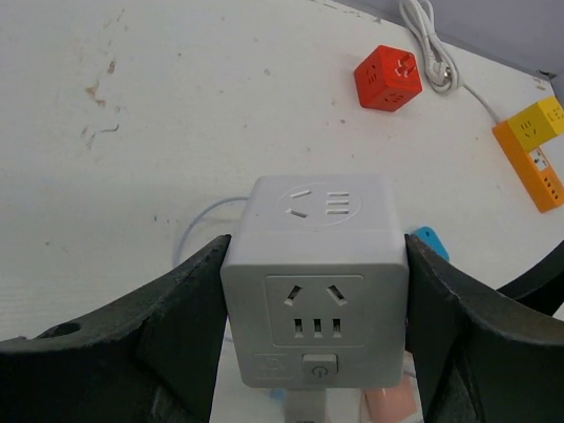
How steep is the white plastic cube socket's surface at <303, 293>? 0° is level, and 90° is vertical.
55°

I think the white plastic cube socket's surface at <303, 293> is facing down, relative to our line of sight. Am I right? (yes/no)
Yes

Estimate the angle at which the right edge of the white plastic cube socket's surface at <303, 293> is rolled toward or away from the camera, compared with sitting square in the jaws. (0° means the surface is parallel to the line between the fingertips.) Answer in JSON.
{"direction": "none", "degrees": 0}

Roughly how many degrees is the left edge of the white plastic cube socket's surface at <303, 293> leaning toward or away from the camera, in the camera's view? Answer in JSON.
{"direction": "away", "degrees": 5}

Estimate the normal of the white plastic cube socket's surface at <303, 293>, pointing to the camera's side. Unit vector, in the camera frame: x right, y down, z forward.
[-0.12, 0.45, -0.88]

